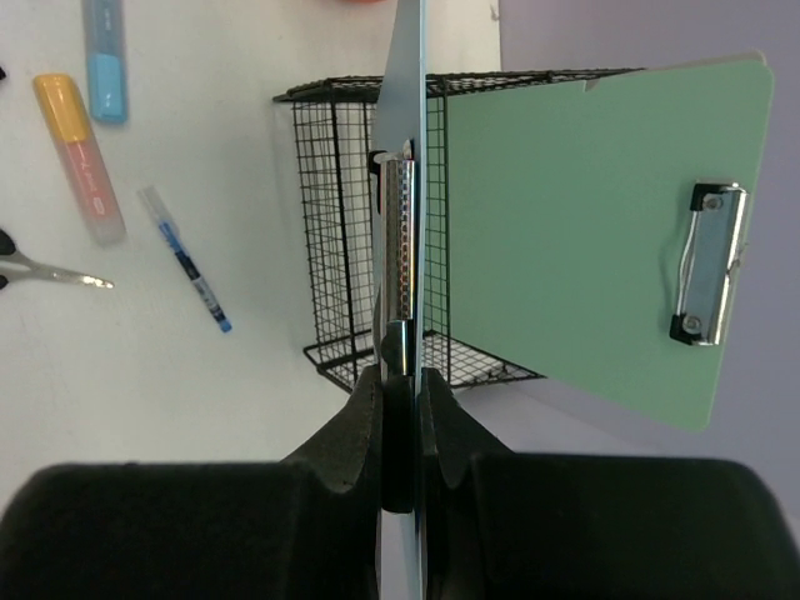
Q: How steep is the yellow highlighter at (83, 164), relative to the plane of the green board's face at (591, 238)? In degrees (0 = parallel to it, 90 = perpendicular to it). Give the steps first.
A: Ends: lower (111, 243); upper (50, 74)
Axis, upper to lower (right, down, forward): x=0.10, y=0.91, z=0.40
Other normal: x=-0.75, y=0.22, z=-0.62
Result: 7 degrees
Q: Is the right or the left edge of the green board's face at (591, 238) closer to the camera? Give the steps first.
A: Normal (right, down, forward): x=-0.75, y=0.22, z=-0.62
Result: right
